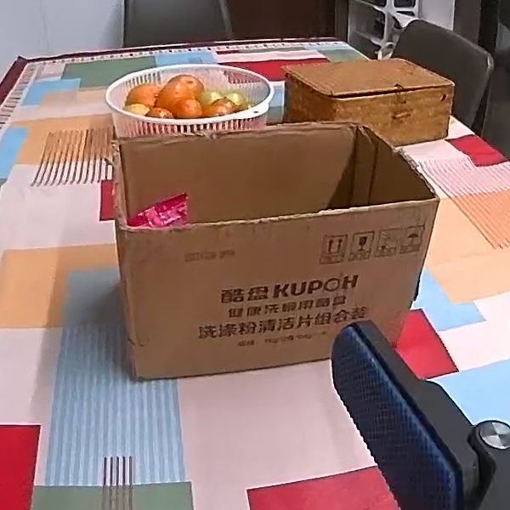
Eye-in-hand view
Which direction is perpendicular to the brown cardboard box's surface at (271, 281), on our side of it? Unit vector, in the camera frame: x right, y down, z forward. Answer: x=0.21, y=0.61, z=-0.77
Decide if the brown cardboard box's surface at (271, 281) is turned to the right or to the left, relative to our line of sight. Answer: right
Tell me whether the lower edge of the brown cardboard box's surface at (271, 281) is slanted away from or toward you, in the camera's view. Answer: away
